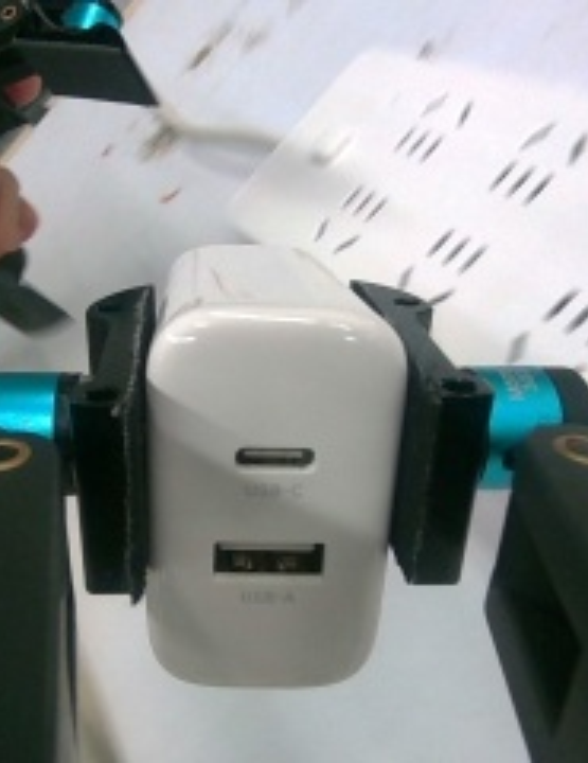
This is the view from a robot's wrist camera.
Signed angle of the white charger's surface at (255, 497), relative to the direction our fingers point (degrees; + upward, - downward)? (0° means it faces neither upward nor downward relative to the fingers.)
1
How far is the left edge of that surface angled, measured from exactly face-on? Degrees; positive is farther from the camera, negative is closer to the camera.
-2
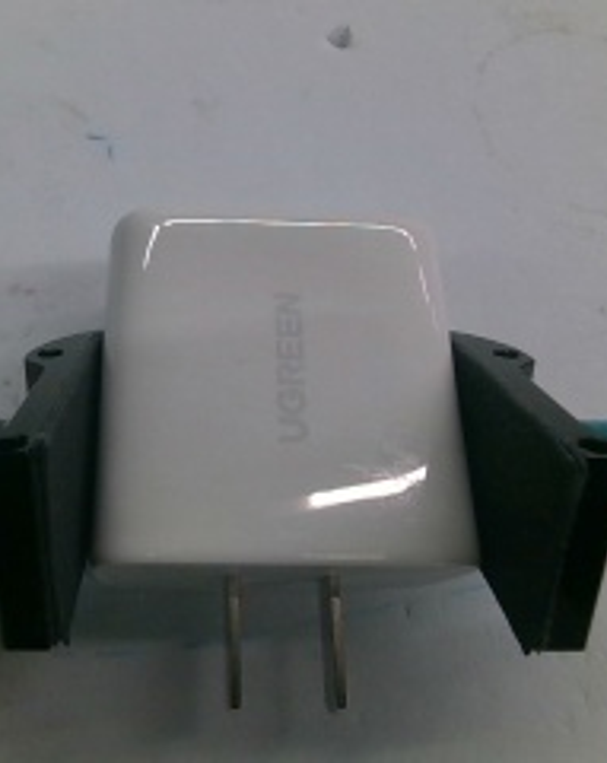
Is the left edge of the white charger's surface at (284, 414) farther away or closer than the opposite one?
closer
